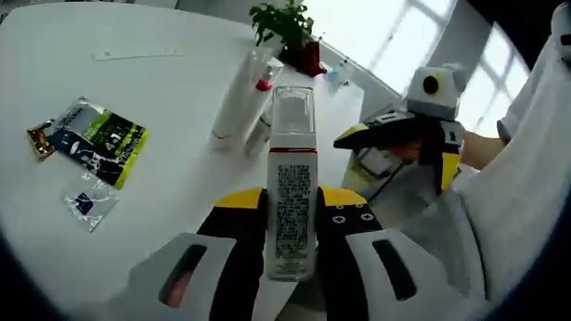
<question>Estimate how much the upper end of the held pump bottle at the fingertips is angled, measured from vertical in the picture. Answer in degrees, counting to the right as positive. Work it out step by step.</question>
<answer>Ends: upper [293, 85]; lower [287, 281]
Result: 2</answer>
